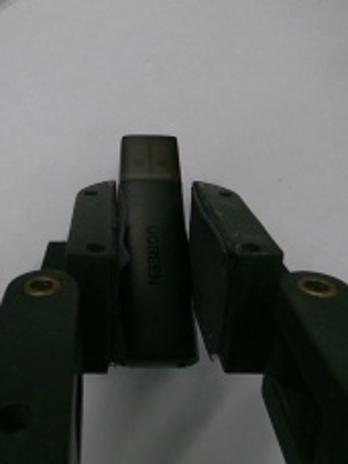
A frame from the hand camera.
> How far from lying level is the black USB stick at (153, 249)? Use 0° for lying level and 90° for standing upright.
2°
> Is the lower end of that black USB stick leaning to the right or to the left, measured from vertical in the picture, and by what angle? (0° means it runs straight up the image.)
4° to the right
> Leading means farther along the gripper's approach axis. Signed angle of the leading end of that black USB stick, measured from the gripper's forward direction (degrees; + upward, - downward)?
43
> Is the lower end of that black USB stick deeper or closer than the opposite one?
closer
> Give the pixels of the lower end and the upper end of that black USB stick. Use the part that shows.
(162, 366) and (145, 136)
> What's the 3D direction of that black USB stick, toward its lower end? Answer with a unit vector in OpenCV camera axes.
(0.09, 0.88, -0.46)
